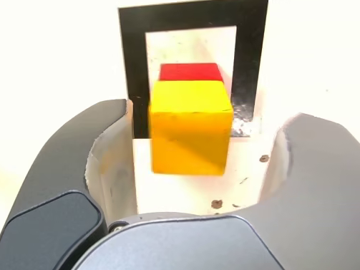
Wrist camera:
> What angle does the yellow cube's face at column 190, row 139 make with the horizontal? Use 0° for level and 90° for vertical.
2 deg
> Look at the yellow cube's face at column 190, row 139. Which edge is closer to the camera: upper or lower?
the upper edge
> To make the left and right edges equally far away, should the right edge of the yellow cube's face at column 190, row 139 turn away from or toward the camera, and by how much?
turn it 3 deg toward the camera
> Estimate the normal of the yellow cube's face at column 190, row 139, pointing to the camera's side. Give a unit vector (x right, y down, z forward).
[0.02, 0.51, -0.86]
